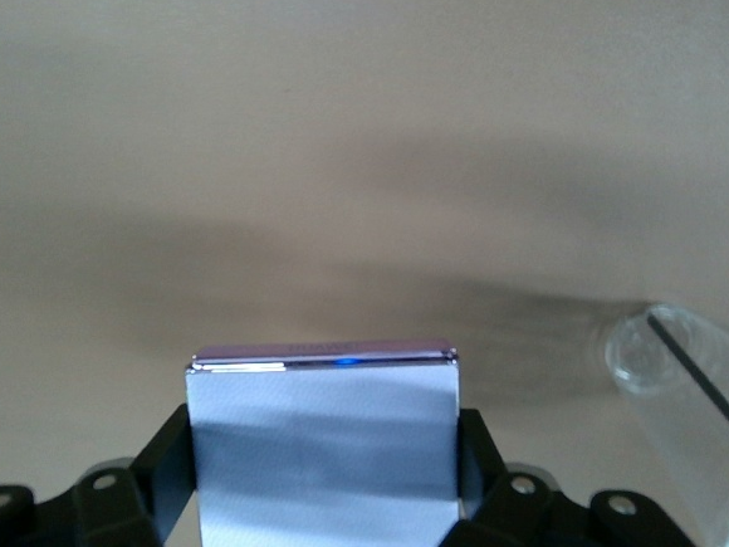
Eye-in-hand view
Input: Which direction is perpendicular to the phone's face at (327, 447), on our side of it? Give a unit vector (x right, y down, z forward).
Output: x=-0.02, y=0.21, z=-0.98
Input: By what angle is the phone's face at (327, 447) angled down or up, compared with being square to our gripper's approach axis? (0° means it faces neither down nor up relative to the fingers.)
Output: Down by 3 degrees.
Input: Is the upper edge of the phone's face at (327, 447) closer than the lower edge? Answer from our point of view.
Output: Yep.
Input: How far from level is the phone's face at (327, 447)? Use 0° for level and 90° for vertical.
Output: 11 degrees.
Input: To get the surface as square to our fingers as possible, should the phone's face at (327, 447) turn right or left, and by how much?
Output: Turn it right by 1 degree.
